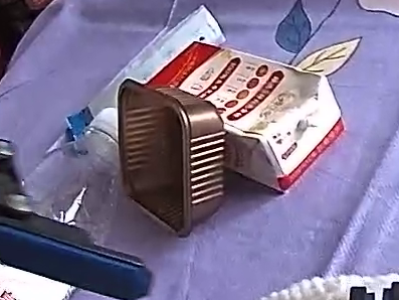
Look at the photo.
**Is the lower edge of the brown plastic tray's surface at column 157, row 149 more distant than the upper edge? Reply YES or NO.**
YES

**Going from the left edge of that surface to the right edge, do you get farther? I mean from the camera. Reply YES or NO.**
NO

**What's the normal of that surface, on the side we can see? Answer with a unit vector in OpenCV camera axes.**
x=-0.71, y=0.20, z=-0.67

